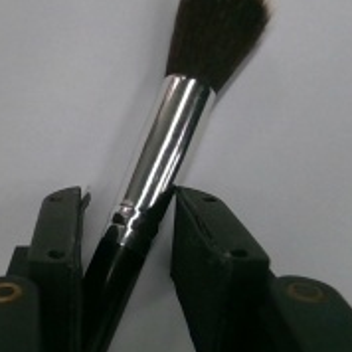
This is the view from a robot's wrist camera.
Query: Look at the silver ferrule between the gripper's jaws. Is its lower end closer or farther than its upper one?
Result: closer
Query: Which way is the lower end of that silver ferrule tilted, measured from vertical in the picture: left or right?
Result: left
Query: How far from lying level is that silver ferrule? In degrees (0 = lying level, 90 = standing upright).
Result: 4 deg
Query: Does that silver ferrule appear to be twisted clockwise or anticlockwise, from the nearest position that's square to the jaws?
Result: clockwise
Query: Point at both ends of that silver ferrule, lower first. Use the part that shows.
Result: column 126, row 247 and column 190, row 78
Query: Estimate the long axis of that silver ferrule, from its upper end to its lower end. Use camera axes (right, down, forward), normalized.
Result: x=-0.33, y=0.92, z=-0.22
